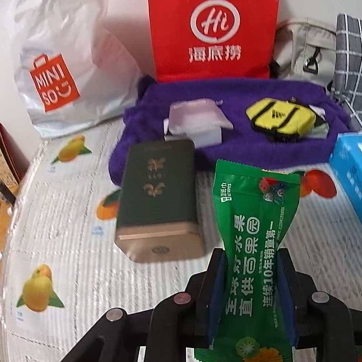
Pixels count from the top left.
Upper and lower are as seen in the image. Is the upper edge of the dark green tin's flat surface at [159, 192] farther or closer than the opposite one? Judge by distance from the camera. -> Farther.
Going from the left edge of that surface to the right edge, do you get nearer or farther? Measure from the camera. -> Nearer.
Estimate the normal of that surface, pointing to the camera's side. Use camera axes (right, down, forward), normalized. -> x=-0.13, y=-0.63, z=-0.76
